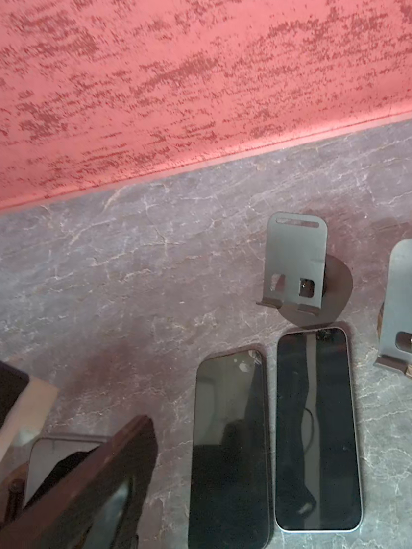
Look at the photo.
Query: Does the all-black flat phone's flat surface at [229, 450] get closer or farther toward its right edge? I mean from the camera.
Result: Closer
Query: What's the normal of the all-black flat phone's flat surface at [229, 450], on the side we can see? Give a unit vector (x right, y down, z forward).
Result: x=-0.49, y=-0.44, z=-0.75
